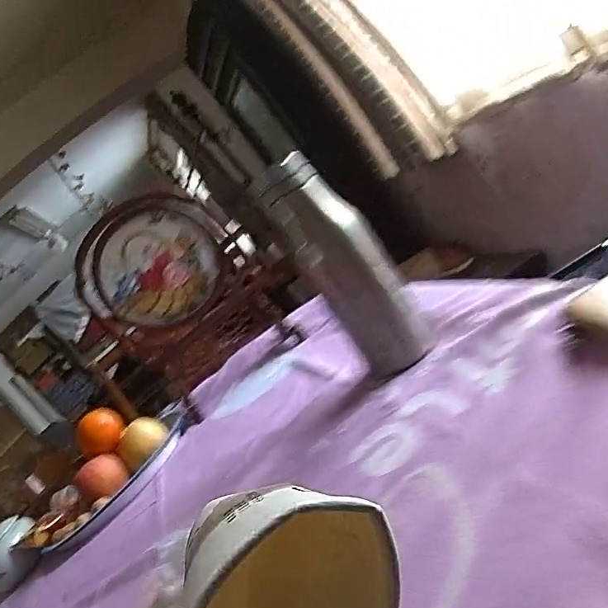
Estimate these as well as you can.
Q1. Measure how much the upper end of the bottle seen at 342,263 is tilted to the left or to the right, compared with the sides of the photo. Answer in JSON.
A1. {"direction": "left", "degrees": 34}

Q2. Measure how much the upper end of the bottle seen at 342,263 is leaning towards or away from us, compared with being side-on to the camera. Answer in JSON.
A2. {"direction": "none", "degrees": 0}

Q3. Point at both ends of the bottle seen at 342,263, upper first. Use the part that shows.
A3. 269,163 and 408,369

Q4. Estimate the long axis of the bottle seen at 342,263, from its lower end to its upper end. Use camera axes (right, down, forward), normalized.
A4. (-0.54, -0.84, -0.03)

